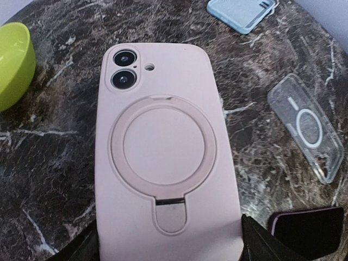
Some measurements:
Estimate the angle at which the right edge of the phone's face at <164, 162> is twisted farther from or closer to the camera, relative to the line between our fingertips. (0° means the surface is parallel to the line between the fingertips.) 6 degrees farther
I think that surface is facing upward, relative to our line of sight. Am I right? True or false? true
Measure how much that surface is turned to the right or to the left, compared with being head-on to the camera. 4 degrees right
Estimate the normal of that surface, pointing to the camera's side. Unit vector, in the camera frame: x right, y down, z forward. [0.11, -0.35, -0.93]
